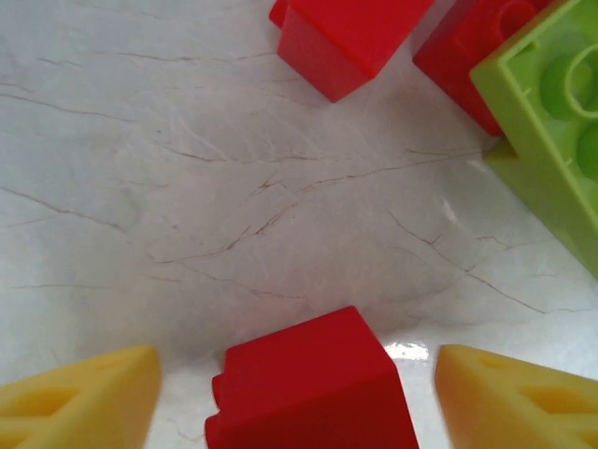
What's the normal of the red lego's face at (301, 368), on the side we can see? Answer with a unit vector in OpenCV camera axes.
[-0.30, -0.94, -0.17]
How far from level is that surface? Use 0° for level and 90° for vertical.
87 degrees
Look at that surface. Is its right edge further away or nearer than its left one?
nearer
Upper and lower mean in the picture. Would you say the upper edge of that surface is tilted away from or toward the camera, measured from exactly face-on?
away
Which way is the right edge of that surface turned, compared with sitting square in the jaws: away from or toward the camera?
toward
